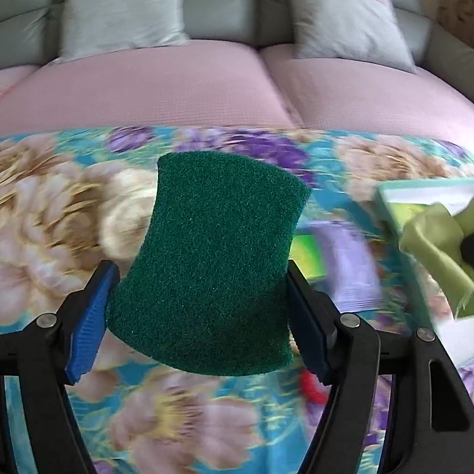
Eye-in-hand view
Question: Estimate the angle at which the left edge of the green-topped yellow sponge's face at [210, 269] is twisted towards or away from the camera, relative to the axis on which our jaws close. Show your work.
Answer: Normal (right, down, forward): [0.15, -0.37, -0.92]
Line between the fingertips: [0.99, -0.01, 0.16]
Result: 0 degrees.

